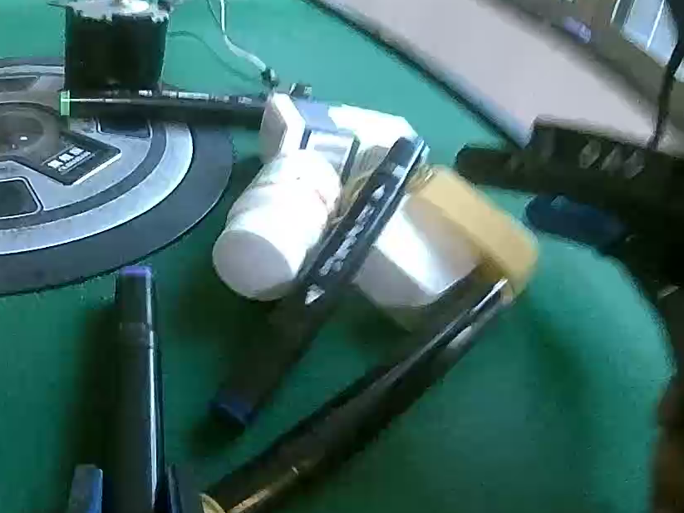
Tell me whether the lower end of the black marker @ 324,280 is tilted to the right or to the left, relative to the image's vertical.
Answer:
Left.
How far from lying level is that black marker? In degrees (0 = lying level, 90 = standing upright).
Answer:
19°.
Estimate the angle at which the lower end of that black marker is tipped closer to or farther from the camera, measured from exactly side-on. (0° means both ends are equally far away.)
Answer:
Closer by 35°.
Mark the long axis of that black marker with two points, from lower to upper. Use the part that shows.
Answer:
225,419 and 415,136
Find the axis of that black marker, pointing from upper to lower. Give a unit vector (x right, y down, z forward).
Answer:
(-0.47, 0.68, -0.56)
